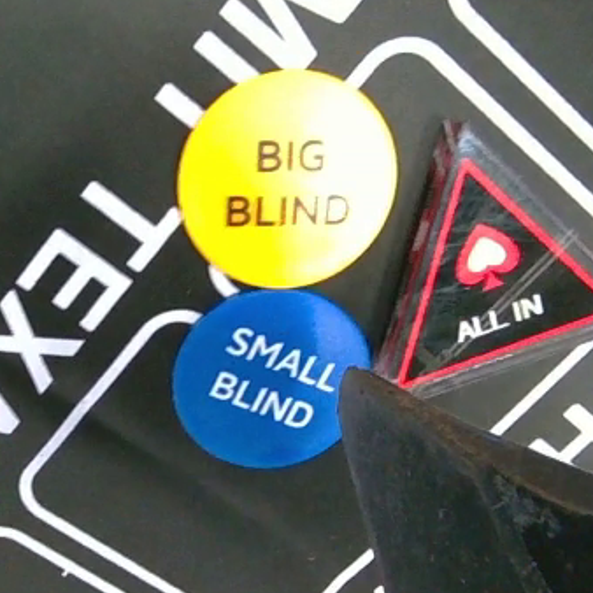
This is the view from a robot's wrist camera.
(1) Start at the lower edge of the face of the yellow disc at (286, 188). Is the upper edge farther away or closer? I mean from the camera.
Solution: closer
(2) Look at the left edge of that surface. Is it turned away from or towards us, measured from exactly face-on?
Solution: towards us
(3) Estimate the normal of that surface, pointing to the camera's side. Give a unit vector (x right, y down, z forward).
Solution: [0.25, 0.32, -0.92]
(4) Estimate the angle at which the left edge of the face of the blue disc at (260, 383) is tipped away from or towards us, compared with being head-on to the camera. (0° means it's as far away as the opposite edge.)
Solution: 10° towards us
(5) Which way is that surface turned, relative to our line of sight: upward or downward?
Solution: downward
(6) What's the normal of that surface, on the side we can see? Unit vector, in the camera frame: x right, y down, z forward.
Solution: [0.21, 0.33, -0.92]
